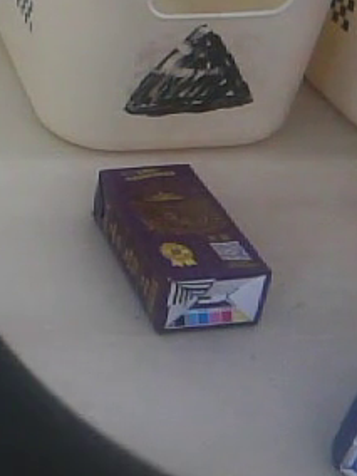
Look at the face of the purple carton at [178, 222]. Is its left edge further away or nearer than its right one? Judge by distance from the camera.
Nearer
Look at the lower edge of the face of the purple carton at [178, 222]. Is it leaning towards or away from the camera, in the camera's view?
Towards
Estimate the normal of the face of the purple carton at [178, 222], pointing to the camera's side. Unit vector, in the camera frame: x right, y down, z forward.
x=0.13, y=-0.81, z=-0.57
